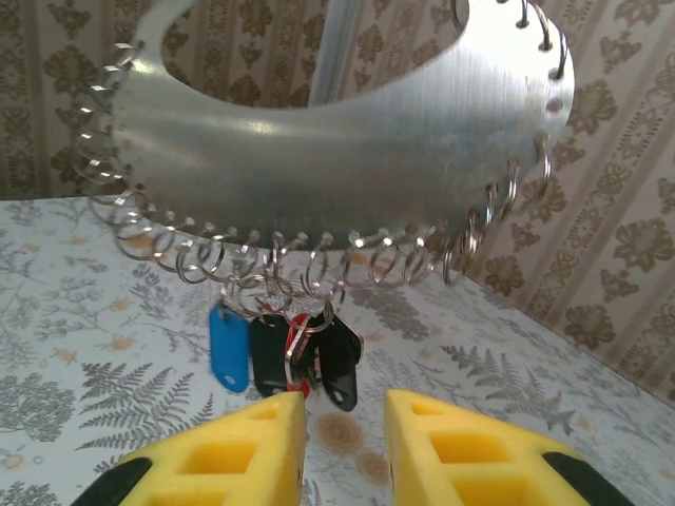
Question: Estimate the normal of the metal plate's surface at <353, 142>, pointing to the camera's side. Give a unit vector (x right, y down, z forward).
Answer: [-0.32, 0.09, -0.94]

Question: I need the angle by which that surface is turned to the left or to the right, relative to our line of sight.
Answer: left by 17°

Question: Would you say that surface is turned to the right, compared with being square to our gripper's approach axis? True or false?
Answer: false

